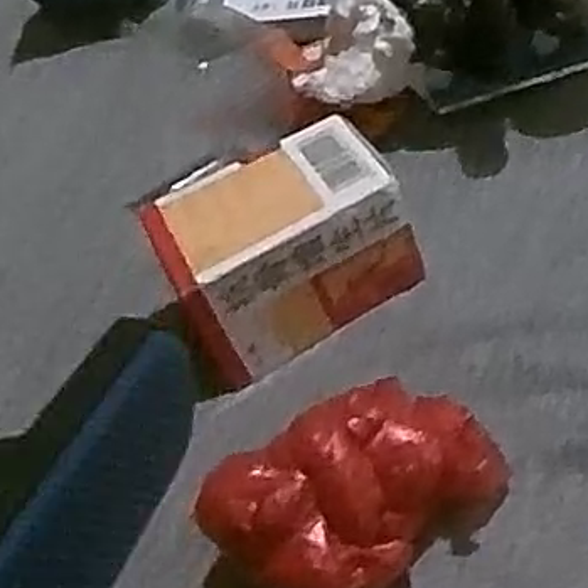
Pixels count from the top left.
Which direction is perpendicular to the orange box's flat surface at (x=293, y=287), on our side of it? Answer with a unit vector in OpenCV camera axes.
x=0.39, y=0.54, z=-0.75
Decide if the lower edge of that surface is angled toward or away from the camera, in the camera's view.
away
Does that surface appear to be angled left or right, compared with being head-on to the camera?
right
